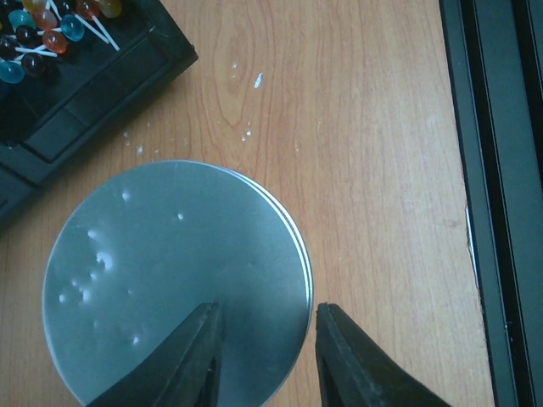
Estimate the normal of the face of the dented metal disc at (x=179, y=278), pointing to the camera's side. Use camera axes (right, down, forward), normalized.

(-0.10, -0.11, -0.99)

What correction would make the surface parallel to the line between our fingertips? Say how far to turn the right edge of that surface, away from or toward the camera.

Turn it 6 degrees away from the camera.

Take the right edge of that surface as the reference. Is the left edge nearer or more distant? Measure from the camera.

More distant.

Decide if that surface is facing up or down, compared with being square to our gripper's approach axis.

Up.

